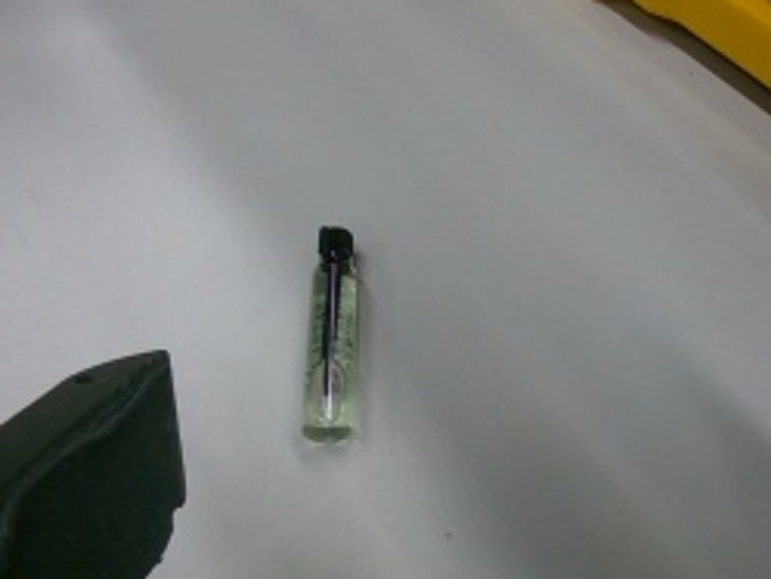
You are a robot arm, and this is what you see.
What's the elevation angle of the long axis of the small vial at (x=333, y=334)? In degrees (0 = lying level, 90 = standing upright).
3°
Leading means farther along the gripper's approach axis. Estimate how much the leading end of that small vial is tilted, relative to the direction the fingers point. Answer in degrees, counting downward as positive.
-42
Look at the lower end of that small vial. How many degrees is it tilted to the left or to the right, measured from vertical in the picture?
2° left
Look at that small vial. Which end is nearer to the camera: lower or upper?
lower
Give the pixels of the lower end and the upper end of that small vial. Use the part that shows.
(x=330, y=441) and (x=337, y=227)
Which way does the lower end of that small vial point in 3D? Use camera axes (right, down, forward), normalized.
(0.01, 0.83, -0.56)
